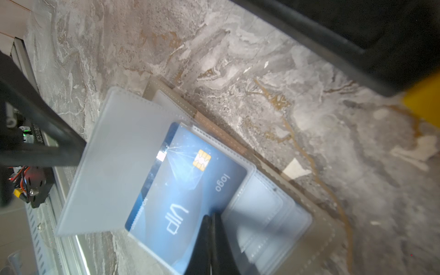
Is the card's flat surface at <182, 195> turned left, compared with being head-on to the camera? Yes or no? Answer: yes
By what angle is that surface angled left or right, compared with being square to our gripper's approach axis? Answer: left by 19 degrees
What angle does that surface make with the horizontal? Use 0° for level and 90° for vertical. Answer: 12 degrees
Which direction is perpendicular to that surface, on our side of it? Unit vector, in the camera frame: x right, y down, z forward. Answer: [-0.23, 0.05, -0.97]
